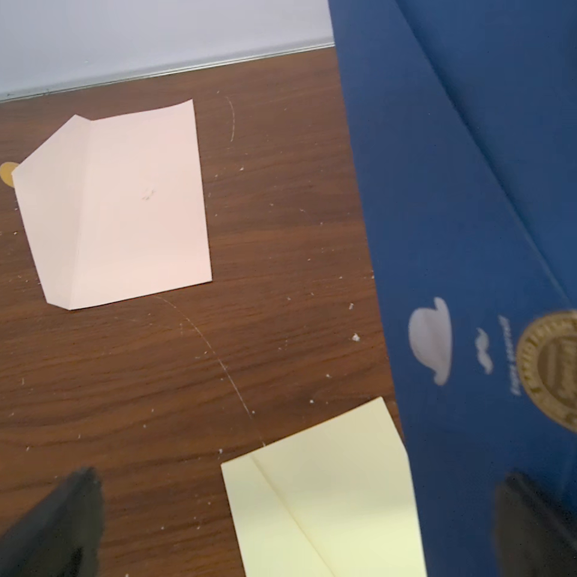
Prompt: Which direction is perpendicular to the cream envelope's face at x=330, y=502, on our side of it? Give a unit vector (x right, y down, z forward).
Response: x=-0.04, y=-0.47, z=-0.88

